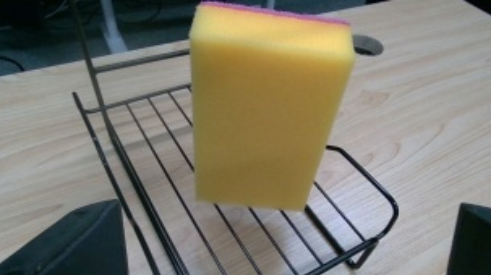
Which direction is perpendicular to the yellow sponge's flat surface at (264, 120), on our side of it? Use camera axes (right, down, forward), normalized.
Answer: (-0.07, 0.65, -0.76)
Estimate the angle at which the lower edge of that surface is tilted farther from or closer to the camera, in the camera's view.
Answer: Farther by 38°
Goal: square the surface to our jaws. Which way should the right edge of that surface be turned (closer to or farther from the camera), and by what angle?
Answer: Turn it farther from the camera by 3°
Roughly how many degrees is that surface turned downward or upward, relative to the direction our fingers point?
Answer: Down by 32°
